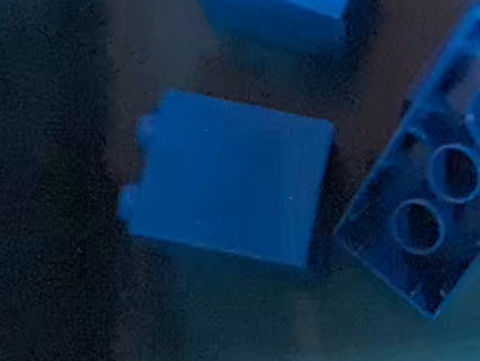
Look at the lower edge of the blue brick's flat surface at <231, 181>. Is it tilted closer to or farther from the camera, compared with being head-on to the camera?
Closer

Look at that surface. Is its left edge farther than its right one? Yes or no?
Yes

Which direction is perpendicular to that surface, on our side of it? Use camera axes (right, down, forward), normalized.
x=-0.17, y=-0.21, z=-0.96

